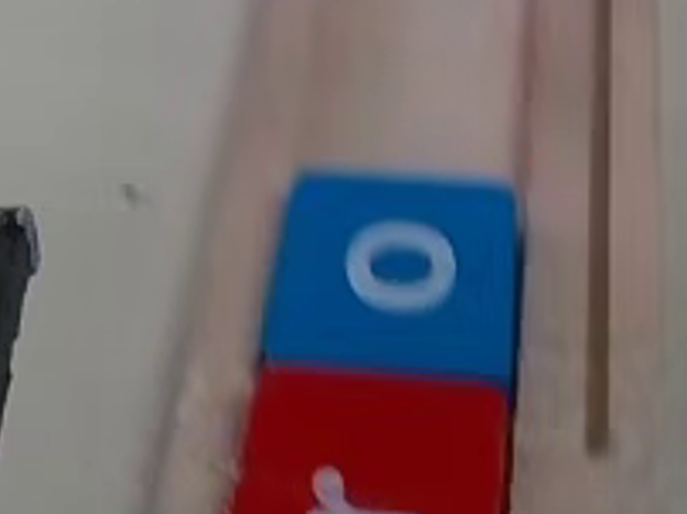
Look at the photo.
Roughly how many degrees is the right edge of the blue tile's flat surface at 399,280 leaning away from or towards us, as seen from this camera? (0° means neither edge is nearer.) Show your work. Normal (right, down, forward): (-0.03, -0.63, -0.78)
Result: 0°
